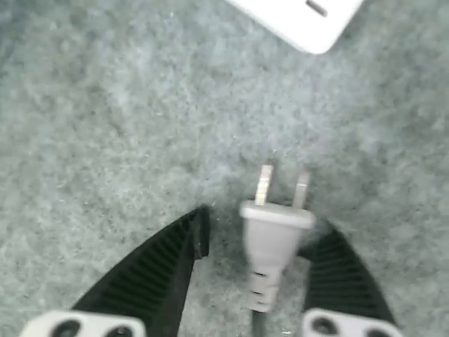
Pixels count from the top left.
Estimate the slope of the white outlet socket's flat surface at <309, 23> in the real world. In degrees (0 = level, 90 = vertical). 7°.
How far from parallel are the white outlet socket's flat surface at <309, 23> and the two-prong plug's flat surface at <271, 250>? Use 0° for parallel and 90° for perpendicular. 6°.
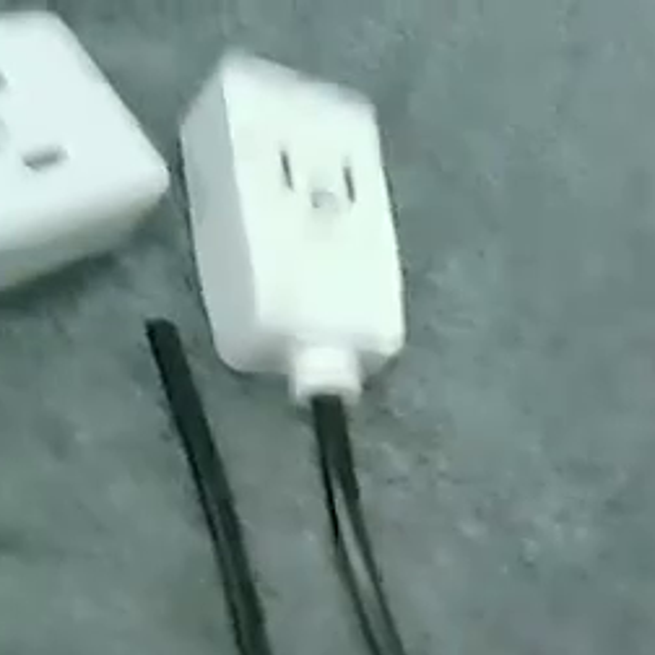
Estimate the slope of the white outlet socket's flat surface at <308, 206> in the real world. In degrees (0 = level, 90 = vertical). 4°.
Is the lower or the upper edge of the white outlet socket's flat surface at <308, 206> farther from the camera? The upper edge.
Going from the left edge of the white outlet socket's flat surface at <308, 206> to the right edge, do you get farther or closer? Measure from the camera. Farther.
